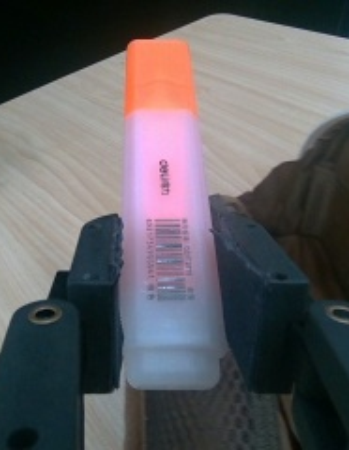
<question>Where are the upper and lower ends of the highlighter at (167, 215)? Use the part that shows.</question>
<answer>(158, 38) and (175, 389)</answer>
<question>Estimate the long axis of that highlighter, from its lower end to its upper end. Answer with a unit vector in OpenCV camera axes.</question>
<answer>(-0.05, -0.90, 0.44)</answer>
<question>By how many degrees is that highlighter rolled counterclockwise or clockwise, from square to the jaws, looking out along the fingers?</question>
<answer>1 degree counterclockwise</answer>
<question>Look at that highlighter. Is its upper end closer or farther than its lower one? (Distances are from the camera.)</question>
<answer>farther</answer>
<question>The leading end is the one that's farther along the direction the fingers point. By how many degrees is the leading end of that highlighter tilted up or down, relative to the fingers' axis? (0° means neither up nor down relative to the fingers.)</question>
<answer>46 degrees up</answer>
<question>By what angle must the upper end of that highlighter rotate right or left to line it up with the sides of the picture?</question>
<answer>turn it 3 degrees right</answer>
